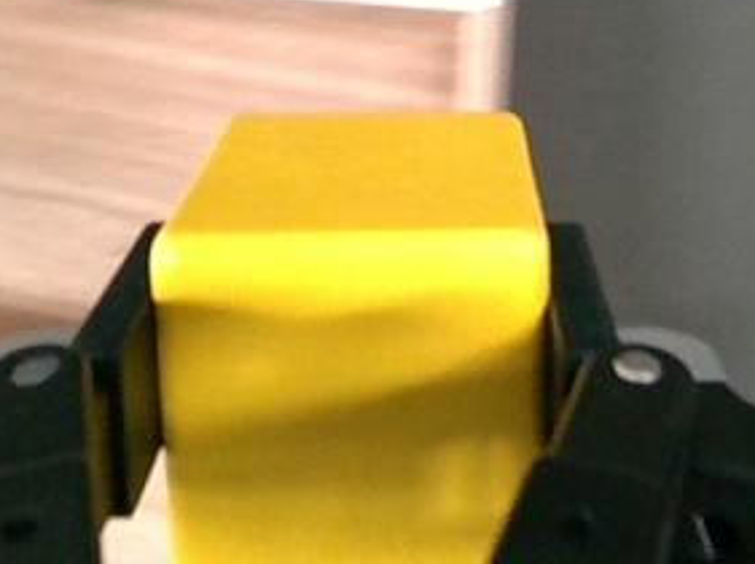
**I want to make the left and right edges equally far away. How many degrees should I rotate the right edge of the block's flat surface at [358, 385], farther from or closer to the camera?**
turn it 3 degrees farther from the camera

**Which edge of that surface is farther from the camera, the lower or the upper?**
lower

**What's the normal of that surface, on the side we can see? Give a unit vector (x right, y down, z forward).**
x=-0.02, y=0.47, z=-0.88

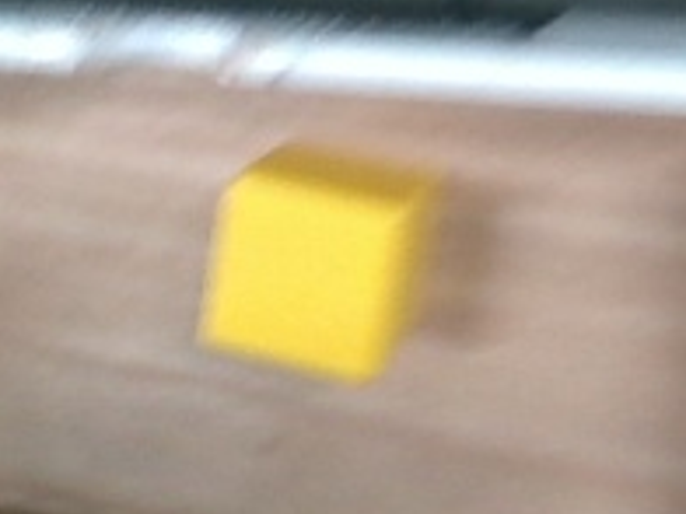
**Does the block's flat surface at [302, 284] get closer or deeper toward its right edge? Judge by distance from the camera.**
closer

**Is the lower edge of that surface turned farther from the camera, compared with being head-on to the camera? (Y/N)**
Y

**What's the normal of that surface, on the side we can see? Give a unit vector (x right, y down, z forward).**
x=-0.30, y=0.26, z=-0.92

